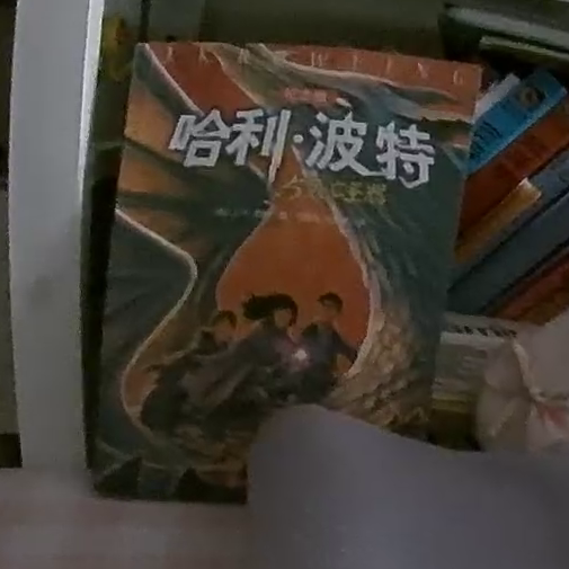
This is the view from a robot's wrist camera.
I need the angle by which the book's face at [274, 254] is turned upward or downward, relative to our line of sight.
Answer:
up by 4°
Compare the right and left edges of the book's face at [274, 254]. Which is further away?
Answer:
left
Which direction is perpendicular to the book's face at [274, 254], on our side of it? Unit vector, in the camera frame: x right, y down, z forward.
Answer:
(-0.18, -0.03, -0.98)
